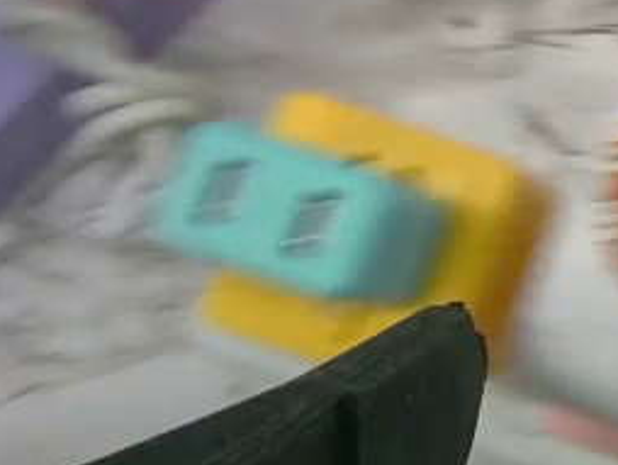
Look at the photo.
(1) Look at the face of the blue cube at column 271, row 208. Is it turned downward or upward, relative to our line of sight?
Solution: upward
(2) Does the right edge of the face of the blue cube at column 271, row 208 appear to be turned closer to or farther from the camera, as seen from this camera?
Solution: closer to the camera
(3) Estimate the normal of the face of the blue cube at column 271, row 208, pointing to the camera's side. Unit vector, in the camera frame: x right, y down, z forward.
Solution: x=-0.39, y=-0.13, z=-0.91
